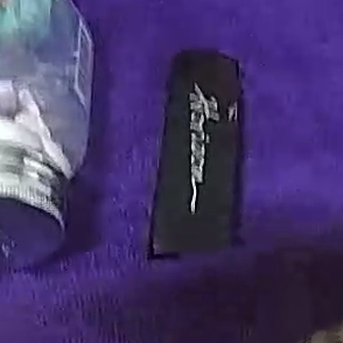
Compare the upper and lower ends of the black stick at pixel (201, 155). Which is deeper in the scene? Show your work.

Ends: upper (208, 50); lower (192, 261)
Axis, lower to upper (right, down, forward): (0.08, -0.76, 0.65)
Result: Upper.

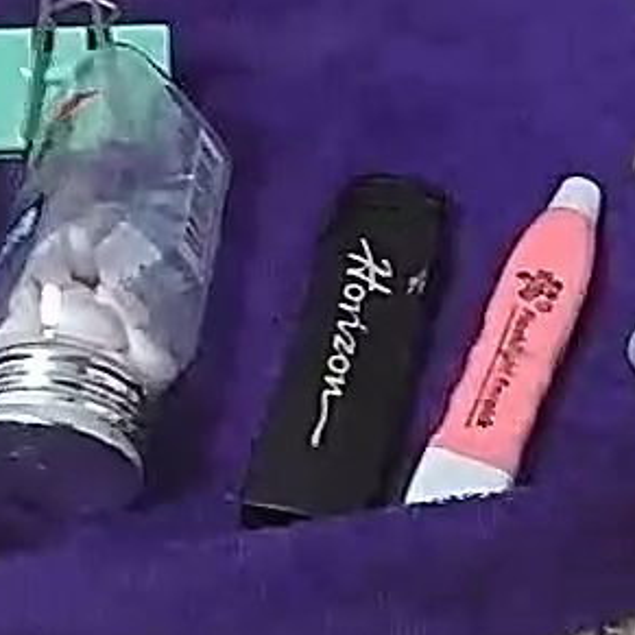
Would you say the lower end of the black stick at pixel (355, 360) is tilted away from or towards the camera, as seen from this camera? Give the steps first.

Ends: lower (306, 542); upper (403, 176)
Axis, upper to lower (right, down, forward): (-0.23, 0.77, -0.60)
Result: Towards.

